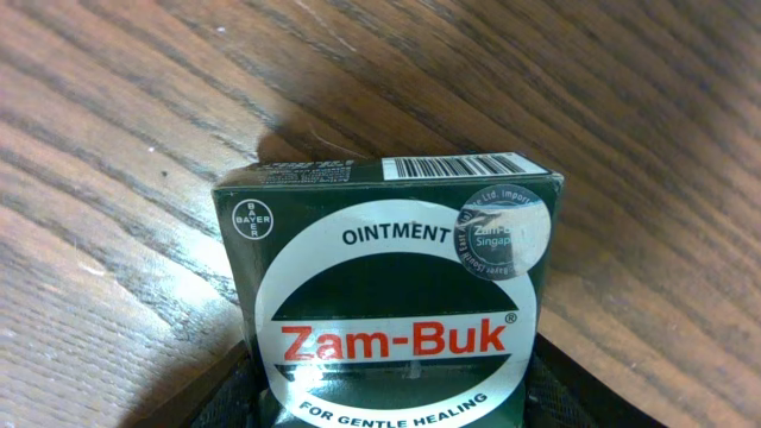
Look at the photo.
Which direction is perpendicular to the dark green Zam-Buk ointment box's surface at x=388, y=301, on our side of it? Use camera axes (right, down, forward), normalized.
x=0.01, y=0.30, z=-0.95
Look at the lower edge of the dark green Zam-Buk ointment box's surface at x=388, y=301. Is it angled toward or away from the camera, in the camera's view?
away from the camera
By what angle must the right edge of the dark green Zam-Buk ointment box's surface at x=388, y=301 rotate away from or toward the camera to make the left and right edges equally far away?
turn it 2° toward the camera
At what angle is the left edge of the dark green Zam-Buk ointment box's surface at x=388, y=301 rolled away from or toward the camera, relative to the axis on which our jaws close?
1° toward the camera
